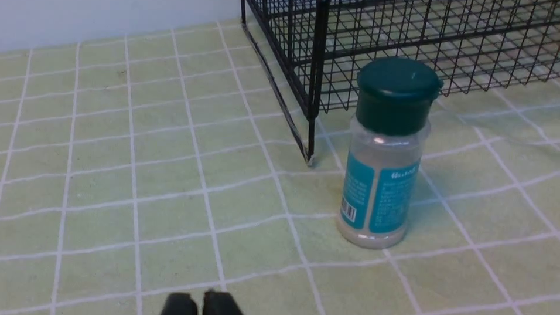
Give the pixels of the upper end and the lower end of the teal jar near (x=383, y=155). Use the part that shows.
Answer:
(x=400, y=57) and (x=367, y=248)
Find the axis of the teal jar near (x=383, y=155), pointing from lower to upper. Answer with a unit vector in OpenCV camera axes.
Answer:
x=0.01, y=-0.81, z=-0.58
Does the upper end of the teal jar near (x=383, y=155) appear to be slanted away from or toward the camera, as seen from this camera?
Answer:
Toward.
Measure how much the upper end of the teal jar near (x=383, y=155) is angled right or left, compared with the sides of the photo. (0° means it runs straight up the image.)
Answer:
Right by 10°.
